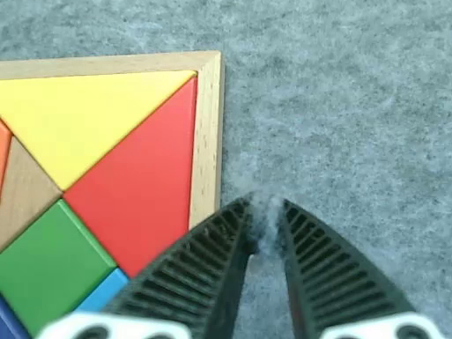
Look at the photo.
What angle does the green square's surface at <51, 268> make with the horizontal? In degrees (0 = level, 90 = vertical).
0°
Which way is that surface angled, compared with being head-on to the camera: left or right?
Left
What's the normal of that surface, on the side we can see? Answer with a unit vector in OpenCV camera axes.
(-0.20, -0.23, -0.95)
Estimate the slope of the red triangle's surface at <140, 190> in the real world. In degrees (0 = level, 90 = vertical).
1°
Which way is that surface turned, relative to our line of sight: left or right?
Left
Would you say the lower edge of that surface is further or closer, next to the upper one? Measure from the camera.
Closer
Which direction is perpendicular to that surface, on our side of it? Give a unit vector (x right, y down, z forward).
(-0.18, -0.23, -0.96)
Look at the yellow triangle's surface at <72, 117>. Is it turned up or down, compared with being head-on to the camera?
Up
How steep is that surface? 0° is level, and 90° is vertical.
0°
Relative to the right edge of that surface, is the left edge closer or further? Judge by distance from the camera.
Further
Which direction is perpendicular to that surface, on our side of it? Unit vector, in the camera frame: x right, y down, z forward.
(-0.19, -0.24, -0.95)
